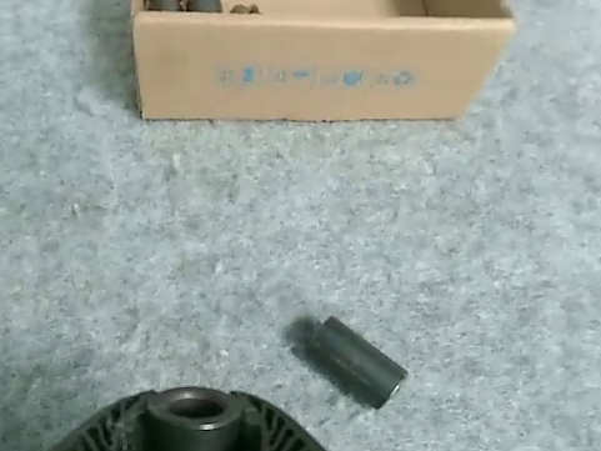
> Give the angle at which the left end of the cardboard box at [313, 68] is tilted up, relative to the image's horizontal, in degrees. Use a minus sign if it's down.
0
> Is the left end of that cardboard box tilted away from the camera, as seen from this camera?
no
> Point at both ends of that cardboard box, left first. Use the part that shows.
[135, 69] and [508, 67]
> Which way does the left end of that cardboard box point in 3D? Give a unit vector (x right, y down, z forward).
[-0.98, 0.02, -0.22]
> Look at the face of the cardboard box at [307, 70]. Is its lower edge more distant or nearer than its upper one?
more distant
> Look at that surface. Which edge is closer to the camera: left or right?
the left edge
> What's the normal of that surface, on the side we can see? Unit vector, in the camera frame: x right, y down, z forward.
[0.13, 0.84, -0.53]
